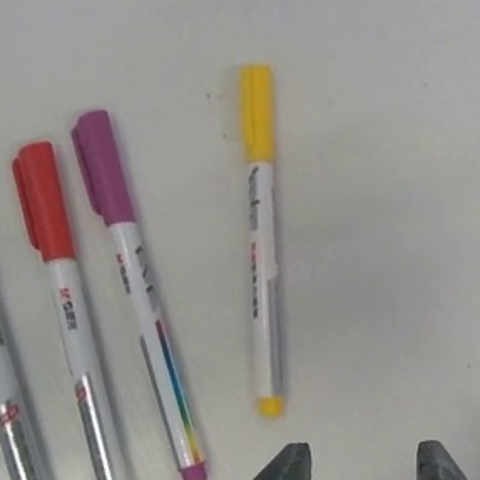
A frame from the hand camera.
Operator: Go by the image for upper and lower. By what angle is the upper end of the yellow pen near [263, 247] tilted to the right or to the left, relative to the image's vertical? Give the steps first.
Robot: Ends: upper [256, 65]; lower [270, 417]
Result: to the left by 2 degrees
